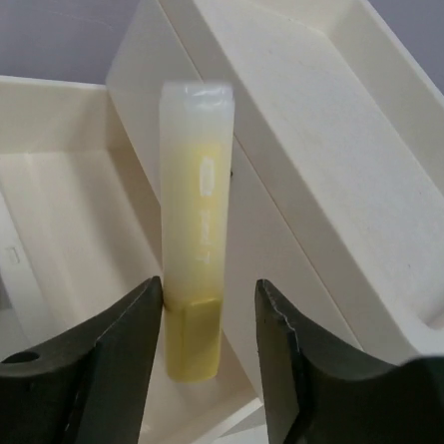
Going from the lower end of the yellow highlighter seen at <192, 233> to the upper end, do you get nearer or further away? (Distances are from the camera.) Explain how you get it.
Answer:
Ends: upper <193, 81>; lower <191, 382>
Axis, lower to upper (right, down, forward): [0.03, -0.97, -0.26]
Result: Nearer
